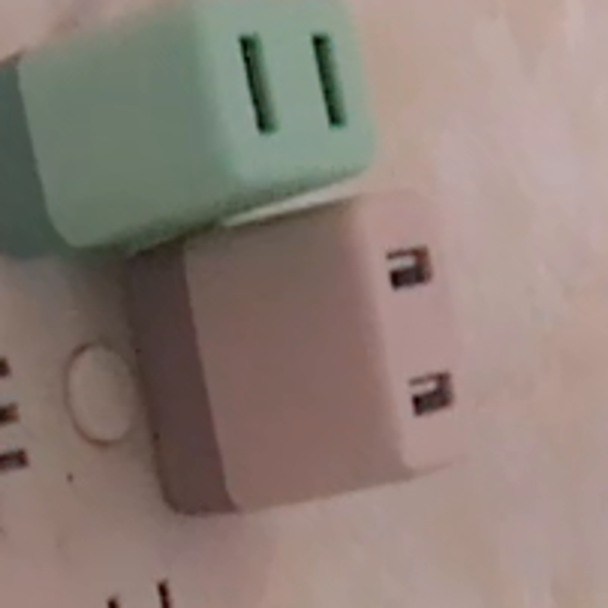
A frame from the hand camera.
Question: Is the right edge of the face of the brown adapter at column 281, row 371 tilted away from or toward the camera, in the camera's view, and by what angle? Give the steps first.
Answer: Normal (right, down, forward): (-0.54, 0.13, -0.83)
Result: 34 degrees toward

